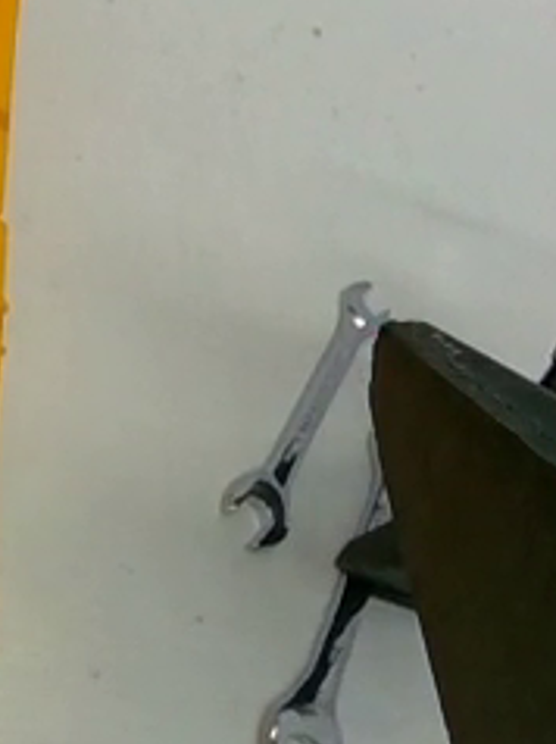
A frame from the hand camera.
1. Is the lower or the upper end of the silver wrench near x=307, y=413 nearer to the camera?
Lower
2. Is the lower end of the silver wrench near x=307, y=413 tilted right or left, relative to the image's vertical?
Left
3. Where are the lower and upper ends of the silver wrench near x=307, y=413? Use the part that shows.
x=237, y=540 and x=376, y=287
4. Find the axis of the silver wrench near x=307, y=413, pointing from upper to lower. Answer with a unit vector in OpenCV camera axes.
[-0.39, 0.66, -0.64]
